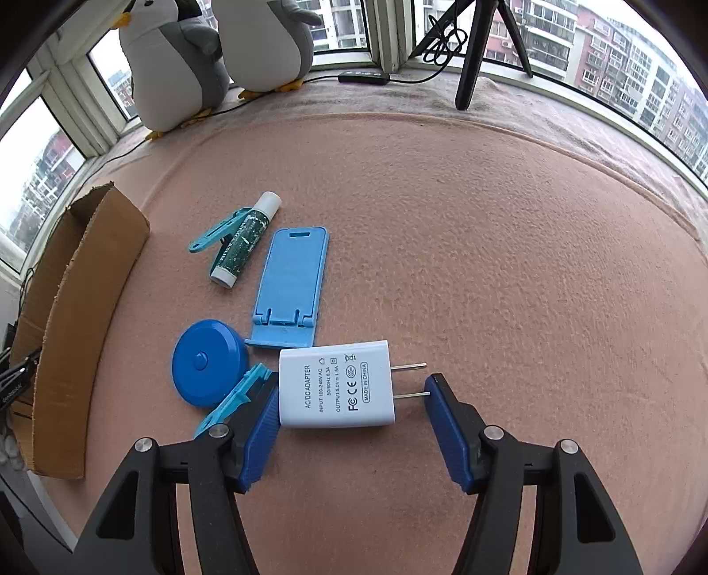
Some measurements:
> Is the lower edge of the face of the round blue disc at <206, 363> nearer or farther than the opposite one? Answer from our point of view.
Nearer.
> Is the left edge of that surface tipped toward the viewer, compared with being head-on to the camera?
No.
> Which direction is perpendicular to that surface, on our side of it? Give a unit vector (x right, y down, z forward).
(-0.10, -0.44, -0.89)
